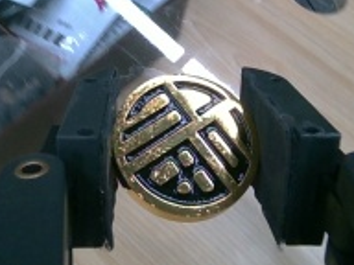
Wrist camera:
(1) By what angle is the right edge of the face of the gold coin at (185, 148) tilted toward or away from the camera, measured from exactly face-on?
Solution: Away by 6 degrees
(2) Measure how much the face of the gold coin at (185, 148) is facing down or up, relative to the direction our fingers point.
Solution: Up by 45 degrees
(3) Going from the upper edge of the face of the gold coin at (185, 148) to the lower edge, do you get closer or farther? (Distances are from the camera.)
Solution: Closer
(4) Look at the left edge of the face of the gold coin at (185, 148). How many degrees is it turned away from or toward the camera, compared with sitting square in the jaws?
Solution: 0 degrees
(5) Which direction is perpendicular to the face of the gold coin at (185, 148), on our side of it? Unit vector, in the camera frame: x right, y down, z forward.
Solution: (0.08, -0.31, -0.95)
